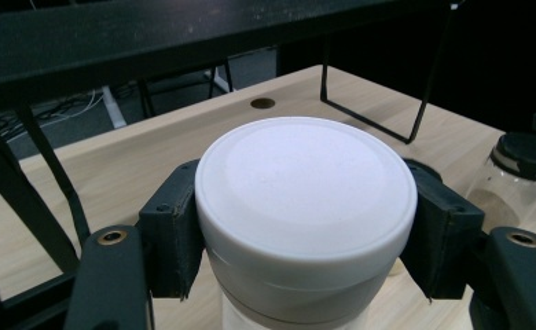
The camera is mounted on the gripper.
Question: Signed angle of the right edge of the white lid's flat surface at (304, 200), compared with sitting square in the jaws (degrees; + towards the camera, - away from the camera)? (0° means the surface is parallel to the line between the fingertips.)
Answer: 0

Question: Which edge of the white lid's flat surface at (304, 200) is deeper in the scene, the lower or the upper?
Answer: upper

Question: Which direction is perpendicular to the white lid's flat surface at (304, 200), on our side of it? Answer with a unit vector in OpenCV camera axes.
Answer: [0.00, -0.76, -0.65]

